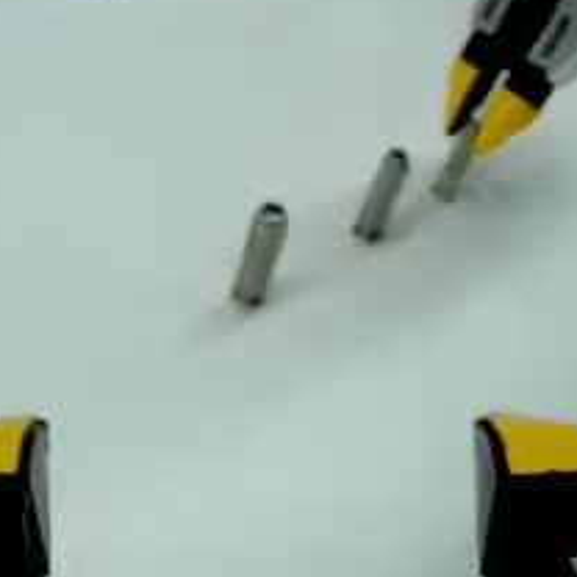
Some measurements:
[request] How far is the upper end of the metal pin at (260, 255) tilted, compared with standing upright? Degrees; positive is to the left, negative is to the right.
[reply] -1
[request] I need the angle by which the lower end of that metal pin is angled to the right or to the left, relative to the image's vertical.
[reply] to the left by 17 degrees
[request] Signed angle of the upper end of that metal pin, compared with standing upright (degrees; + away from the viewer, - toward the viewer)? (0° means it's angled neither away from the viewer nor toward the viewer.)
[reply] 1
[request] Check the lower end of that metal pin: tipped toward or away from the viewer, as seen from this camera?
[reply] away from the viewer
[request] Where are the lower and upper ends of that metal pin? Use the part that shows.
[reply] (244, 306) and (276, 204)
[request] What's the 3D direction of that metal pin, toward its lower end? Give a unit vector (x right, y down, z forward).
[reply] x=-0.25, y=0.65, z=0.72
